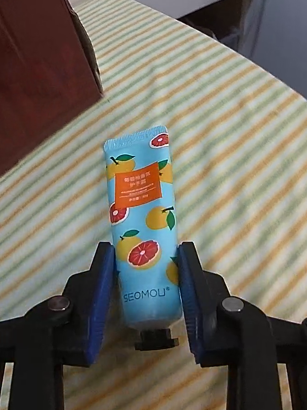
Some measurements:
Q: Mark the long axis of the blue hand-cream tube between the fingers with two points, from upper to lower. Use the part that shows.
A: (133, 128) and (156, 349)
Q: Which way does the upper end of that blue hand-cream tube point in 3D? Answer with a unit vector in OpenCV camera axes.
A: [-0.11, -0.93, 0.35]
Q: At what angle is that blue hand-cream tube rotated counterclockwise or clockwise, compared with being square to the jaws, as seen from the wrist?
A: CCW by 8 degrees
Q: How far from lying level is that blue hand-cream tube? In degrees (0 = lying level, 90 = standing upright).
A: 1 degree
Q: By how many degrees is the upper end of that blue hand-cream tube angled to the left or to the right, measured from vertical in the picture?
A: Left by 6 degrees
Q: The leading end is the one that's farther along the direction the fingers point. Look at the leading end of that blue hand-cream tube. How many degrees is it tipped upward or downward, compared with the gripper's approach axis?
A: Up by 49 degrees
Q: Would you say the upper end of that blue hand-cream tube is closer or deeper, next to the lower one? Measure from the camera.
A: Deeper
